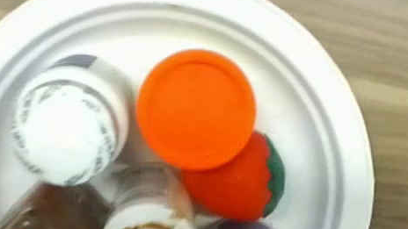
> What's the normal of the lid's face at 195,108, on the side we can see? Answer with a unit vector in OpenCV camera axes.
x=-0.03, y=0.14, z=-0.99
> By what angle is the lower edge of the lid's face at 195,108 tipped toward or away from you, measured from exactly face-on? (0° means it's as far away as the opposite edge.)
Away from me by 7°.
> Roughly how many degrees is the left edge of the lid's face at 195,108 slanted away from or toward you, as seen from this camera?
Away from me by 2°.
